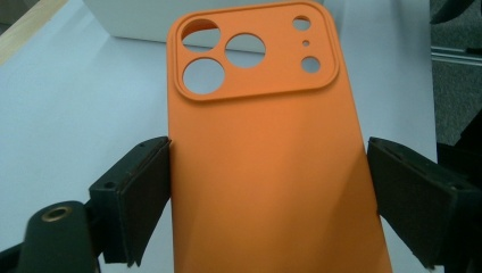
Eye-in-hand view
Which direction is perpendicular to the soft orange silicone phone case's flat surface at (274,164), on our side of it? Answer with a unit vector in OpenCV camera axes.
[-0.02, -0.24, -0.97]
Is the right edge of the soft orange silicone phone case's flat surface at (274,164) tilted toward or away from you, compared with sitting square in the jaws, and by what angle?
Toward me by 1 degree
